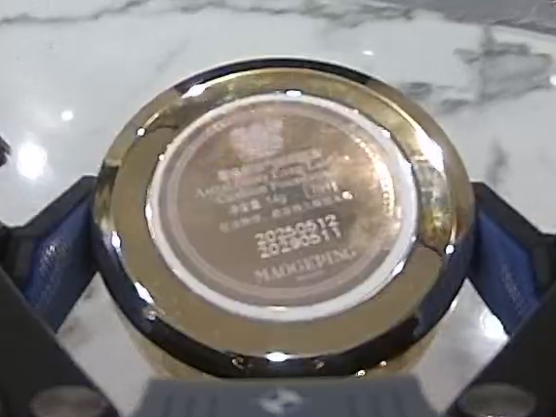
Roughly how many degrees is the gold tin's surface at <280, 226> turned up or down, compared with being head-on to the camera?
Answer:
26 deg up
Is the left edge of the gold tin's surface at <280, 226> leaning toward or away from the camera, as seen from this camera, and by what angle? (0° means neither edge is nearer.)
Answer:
1 deg away from the camera
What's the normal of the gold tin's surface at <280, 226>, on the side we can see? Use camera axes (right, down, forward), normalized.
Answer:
[-0.02, -0.46, -0.89]
